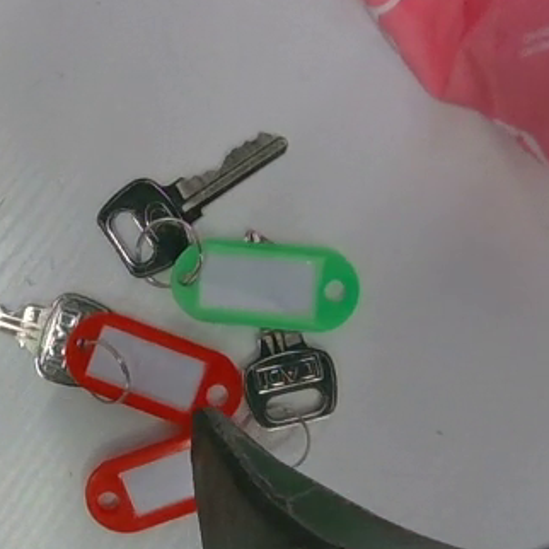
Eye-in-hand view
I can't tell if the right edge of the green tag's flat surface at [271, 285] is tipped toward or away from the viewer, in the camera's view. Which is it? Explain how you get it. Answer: Normal (right, down, forward): [0.21, 0.04, -0.98]
Result: Away from the viewer
